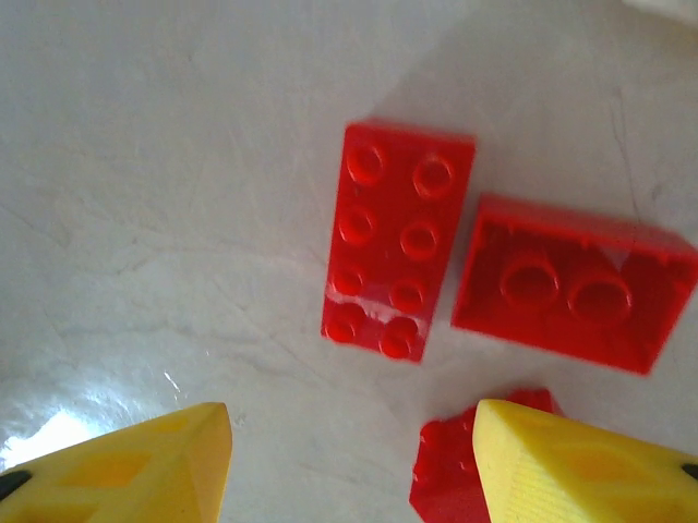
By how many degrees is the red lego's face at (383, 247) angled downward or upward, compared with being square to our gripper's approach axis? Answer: 4° upward
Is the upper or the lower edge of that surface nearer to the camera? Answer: the upper edge
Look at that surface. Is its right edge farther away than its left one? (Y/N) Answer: N
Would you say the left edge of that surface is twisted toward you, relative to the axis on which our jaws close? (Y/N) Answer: N
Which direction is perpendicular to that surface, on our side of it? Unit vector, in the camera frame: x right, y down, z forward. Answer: [-0.30, 0.36, -0.88]
